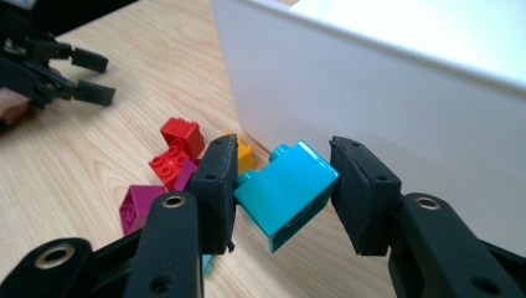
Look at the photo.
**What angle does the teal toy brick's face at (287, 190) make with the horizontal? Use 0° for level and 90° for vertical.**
4°

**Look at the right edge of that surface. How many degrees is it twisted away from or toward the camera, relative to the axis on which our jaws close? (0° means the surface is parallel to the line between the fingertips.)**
Toward the camera by 6°

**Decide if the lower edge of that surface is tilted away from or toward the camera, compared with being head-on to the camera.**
Toward the camera

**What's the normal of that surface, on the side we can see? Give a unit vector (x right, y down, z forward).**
x=-0.10, y=-0.57, z=-0.81

